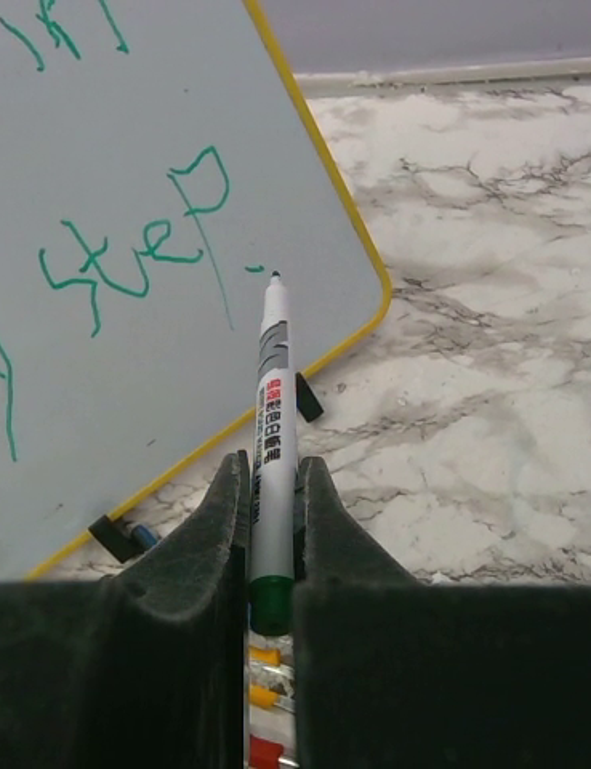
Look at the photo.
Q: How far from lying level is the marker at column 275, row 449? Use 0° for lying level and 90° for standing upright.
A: 24°
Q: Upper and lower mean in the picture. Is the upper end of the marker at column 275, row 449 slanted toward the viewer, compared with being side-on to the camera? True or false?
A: False
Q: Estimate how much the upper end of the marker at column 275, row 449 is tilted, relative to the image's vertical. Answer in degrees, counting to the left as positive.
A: 0
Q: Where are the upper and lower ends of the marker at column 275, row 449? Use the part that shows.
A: column 276, row 273 and column 273, row 635
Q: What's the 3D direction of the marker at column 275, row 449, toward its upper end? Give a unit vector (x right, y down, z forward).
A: x=-0.02, y=-0.55, z=0.84
